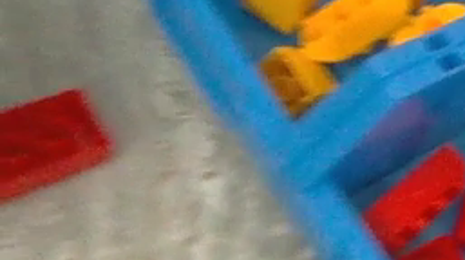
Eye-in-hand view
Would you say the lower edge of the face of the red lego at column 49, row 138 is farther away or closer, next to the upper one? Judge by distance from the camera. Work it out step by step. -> Normal (right, down, forward): x=0.11, y=-0.33, z=-0.94
Result: closer
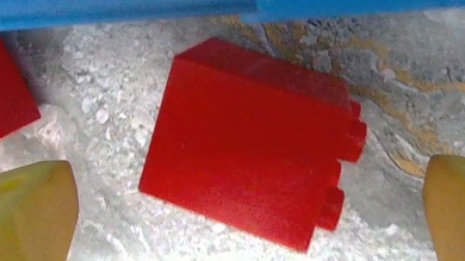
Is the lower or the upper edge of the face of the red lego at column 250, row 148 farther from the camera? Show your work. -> Normal (right, down, forward): x=-0.18, y=0.28, z=-0.94
Result: lower
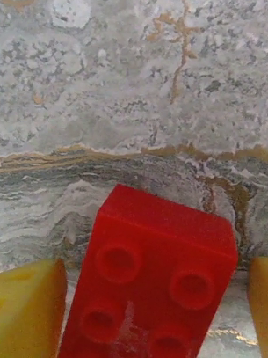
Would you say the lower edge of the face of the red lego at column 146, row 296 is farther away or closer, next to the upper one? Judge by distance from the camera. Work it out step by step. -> Normal (right, down, forward): x=-0.12, y=0.31, z=-0.94
Result: farther away
